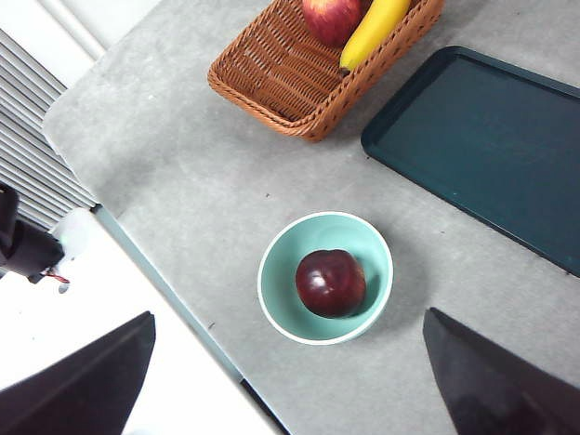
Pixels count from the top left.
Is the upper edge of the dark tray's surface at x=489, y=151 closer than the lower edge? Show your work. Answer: Normal (right, down, forward): x=-0.36, y=-0.45, z=-0.82
Result: no
